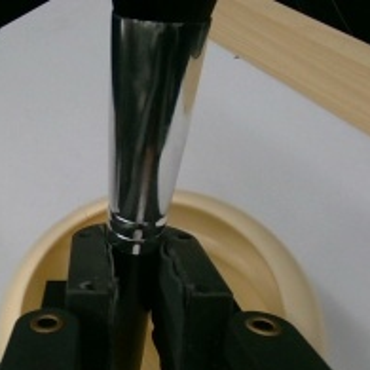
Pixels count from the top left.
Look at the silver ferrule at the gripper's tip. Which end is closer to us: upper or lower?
upper
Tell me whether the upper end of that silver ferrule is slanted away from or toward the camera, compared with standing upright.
away
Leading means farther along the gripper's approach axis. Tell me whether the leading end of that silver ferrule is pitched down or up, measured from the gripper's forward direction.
down
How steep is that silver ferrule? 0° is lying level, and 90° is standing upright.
69 deg
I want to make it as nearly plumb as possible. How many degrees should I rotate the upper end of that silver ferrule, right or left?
turn it left by 15 deg
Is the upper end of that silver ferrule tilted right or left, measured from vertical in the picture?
right
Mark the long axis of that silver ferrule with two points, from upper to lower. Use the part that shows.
(165, 17) and (130, 252)
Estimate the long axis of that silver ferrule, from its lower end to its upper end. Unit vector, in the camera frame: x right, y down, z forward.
[0.18, -0.81, -0.57]
